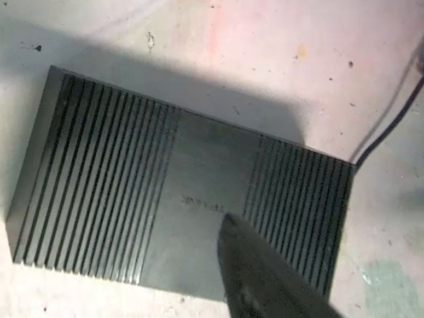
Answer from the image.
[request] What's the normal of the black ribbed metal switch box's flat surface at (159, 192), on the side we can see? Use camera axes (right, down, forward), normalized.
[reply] x=0.54, y=0.26, z=-0.80
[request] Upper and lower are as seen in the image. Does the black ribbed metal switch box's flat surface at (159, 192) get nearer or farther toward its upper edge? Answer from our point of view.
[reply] nearer
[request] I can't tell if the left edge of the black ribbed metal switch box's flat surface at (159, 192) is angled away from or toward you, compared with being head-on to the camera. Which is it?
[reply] toward
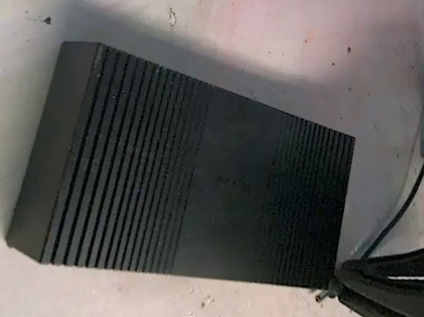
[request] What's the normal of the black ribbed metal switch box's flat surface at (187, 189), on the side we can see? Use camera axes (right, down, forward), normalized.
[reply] x=0.61, y=0.13, z=-0.78
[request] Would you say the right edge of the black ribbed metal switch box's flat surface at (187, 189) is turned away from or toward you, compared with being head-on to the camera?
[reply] away
